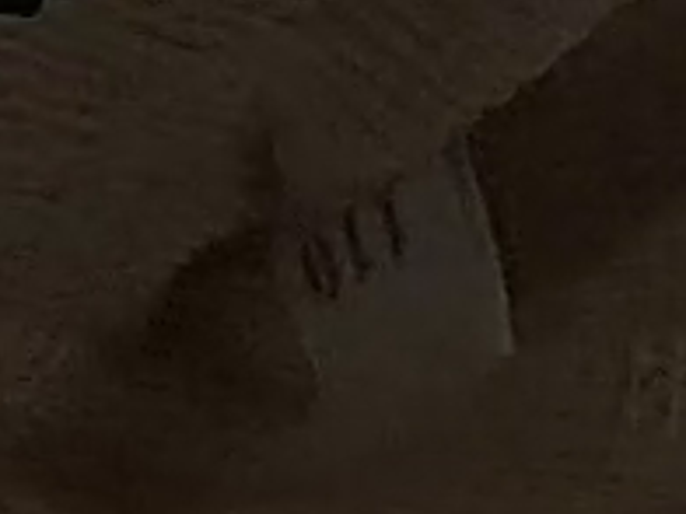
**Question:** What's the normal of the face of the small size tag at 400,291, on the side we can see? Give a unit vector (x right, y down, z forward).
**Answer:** x=0.16, y=0.35, z=-0.92

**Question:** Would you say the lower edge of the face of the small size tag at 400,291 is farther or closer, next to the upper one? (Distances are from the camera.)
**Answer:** farther

